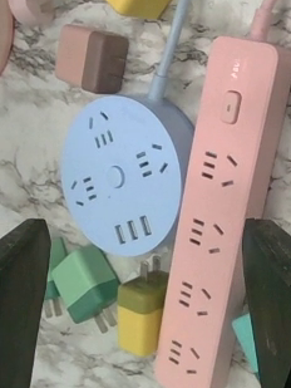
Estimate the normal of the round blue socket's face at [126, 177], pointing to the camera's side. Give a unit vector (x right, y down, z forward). (-0.64, 0.15, -0.76)
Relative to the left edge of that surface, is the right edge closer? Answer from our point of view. Yes
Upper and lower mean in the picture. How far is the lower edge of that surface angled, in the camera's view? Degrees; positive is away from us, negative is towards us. 10
